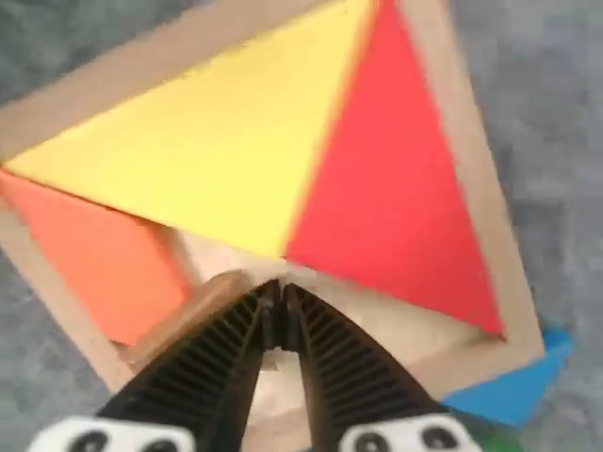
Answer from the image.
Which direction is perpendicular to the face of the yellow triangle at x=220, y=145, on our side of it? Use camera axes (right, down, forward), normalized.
x=0.04, y=0.31, z=-0.95
